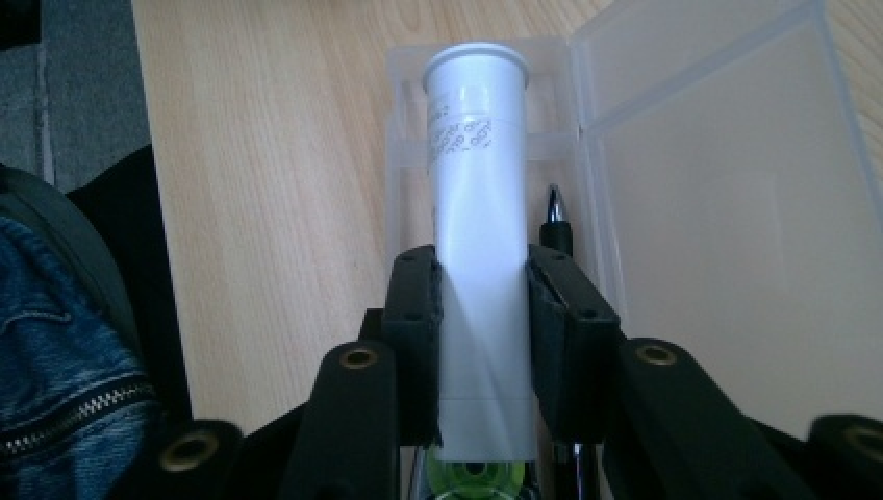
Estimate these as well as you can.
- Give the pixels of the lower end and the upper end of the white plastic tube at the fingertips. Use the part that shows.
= 493,460 and 466,44
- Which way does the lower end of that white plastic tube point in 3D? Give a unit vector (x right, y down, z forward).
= (0.05, 0.98, -0.19)
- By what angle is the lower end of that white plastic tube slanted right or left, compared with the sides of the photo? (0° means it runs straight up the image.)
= 4 degrees right.
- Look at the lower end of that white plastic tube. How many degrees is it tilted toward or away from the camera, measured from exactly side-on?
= 13 degrees toward the camera.
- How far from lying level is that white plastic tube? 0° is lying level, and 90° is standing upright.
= 4 degrees.
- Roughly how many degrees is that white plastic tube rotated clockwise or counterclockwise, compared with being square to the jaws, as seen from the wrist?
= 3 degrees counterclockwise.
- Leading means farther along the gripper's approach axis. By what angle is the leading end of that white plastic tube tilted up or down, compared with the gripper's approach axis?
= 61 degrees up.
